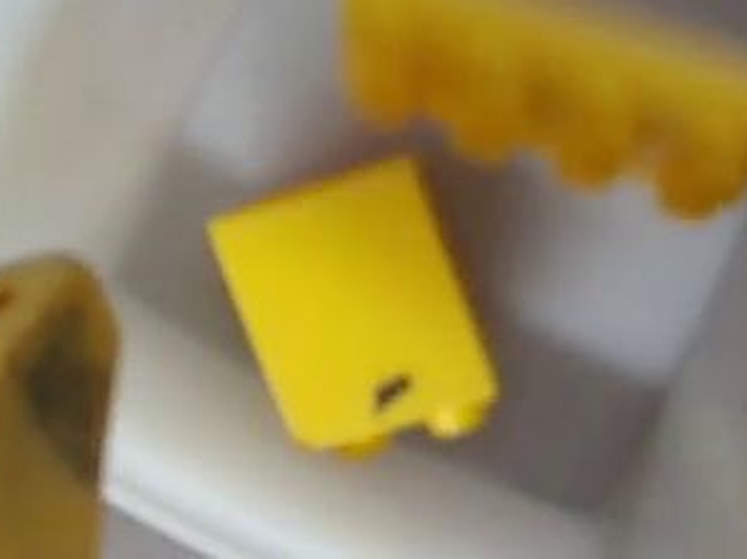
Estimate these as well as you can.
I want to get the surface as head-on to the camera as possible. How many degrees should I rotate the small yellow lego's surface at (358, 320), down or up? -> turn it up by 12 degrees
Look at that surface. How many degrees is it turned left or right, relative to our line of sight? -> left by 7 degrees
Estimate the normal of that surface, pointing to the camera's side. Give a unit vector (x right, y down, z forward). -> (-0.10, 0.17, -0.98)
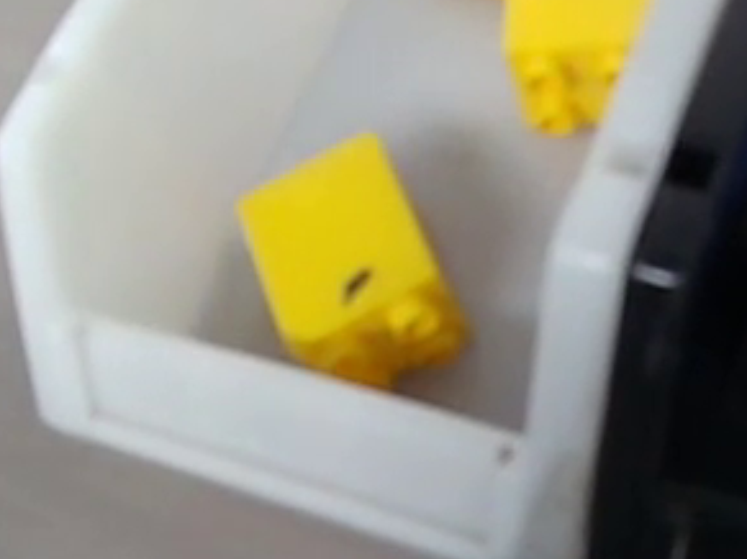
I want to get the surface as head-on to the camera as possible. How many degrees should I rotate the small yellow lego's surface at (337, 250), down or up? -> turn it down by 28 degrees
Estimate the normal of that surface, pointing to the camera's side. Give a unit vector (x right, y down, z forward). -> (-0.30, -0.42, -0.85)
